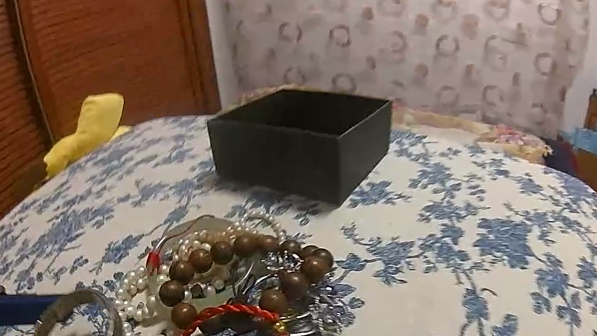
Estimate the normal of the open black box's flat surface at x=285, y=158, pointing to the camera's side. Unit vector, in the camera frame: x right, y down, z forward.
[-0.51, 0.42, -0.75]
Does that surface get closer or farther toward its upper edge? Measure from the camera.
closer
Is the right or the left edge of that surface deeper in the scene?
left
